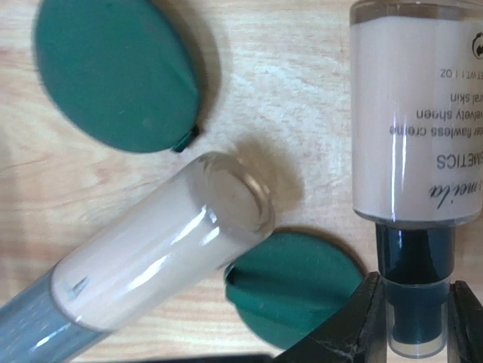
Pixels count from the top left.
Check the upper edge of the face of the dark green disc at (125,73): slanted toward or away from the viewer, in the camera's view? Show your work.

Normal (right, down, forward): (-0.43, 0.34, -0.84)
Result: toward

